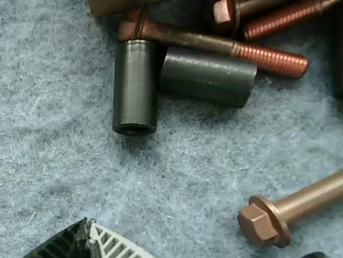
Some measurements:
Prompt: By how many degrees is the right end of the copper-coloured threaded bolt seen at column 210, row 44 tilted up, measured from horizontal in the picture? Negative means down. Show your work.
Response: Ends: right column 308, row 68; left column 120, row 22
Result: -14

